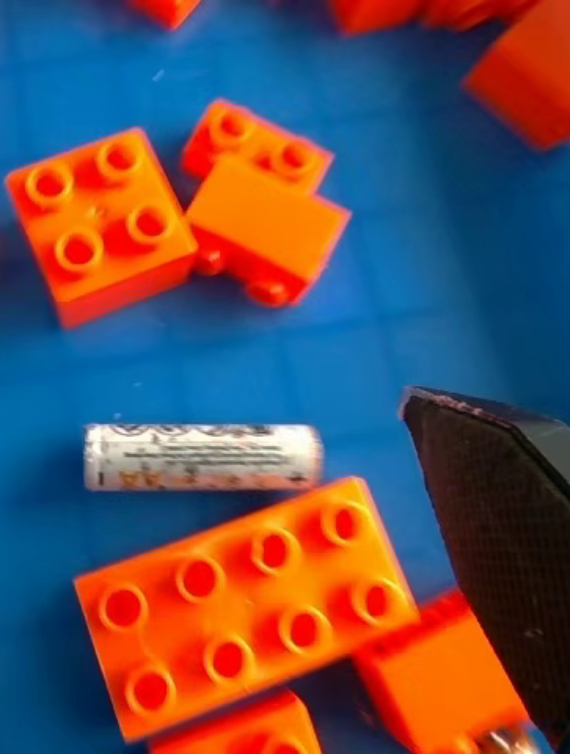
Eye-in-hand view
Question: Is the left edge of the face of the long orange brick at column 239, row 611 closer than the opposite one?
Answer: yes

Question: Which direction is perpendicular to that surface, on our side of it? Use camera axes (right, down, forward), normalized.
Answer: [0.22, -0.26, -0.94]

